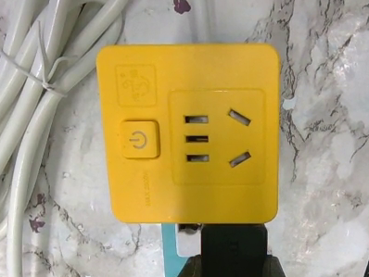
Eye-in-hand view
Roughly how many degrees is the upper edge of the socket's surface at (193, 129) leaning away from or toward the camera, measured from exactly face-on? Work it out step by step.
Normal (right, down, forward): (-0.14, 0.06, -0.99)
Result: 2 degrees toward

